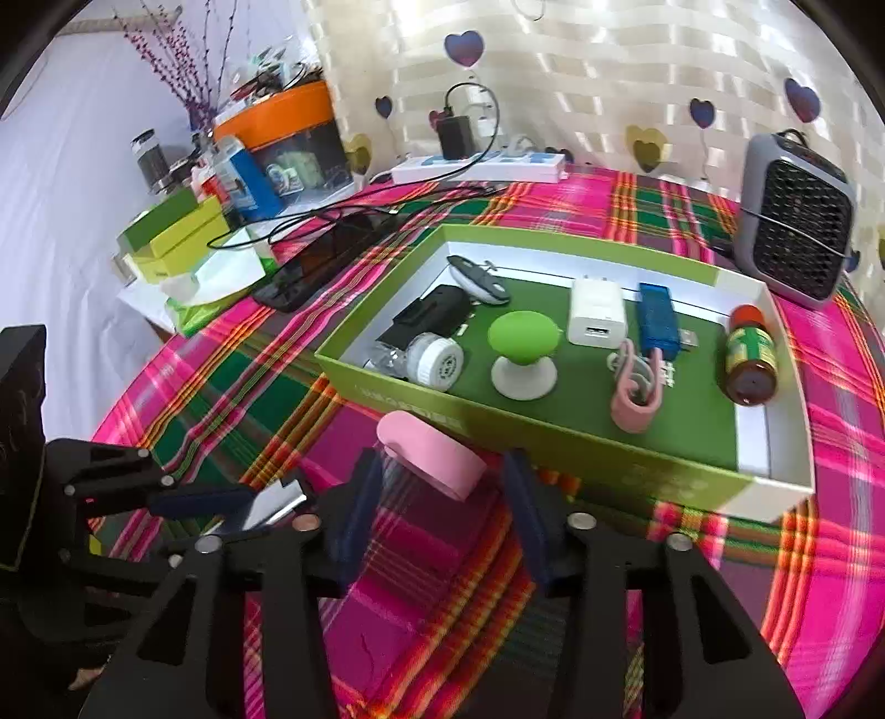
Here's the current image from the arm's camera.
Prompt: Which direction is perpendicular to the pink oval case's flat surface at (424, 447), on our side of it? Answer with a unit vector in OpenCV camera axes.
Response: (-0.11, -0.53, -0.84)

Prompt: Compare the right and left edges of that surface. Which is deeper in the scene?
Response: Left.

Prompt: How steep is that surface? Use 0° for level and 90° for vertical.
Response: 12 degrees.

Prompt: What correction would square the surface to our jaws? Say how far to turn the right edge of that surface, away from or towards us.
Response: Turn it away from us by 7 degrees.

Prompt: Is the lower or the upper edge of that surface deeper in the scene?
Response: Upper.

